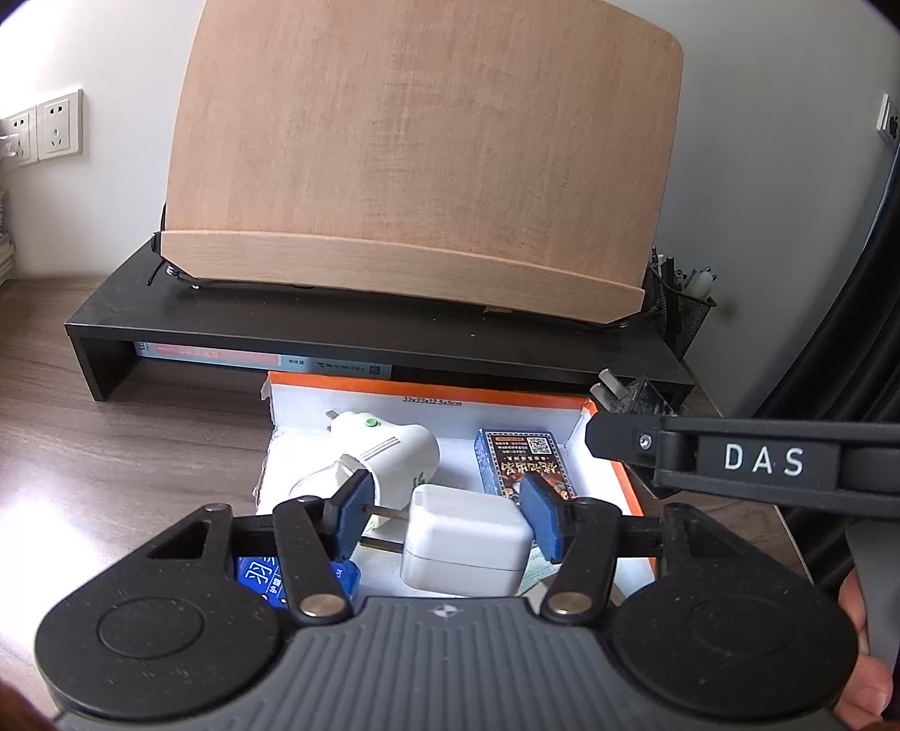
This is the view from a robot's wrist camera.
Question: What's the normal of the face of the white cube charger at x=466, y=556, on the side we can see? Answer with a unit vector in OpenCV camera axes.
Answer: x=-0.07, y=0.06, z=-1.00

